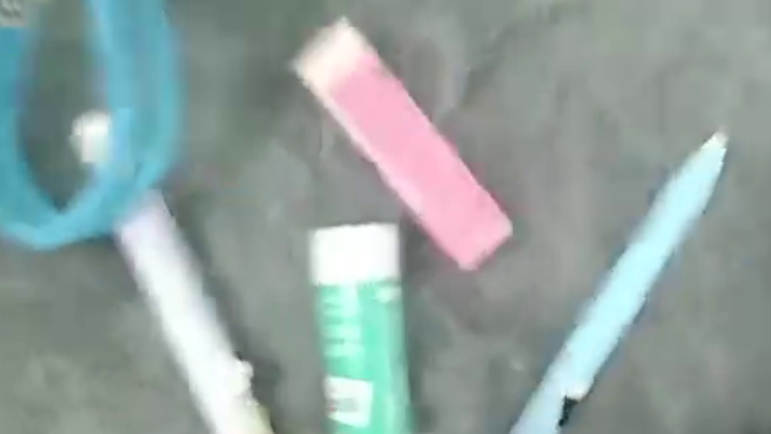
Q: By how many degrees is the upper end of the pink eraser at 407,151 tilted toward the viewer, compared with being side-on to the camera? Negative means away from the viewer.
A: -3
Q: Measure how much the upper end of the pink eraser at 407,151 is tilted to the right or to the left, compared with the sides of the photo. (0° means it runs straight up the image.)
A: left by 37 deg
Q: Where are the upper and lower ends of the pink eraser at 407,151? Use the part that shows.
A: 317,33 and 488,257
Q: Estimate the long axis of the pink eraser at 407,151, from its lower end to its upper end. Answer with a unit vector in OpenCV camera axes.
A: x=-0.63, y=-0.78, z=0.00
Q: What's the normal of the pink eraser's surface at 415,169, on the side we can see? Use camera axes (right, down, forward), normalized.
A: x=0.09, y=-0.10, z=-0.99
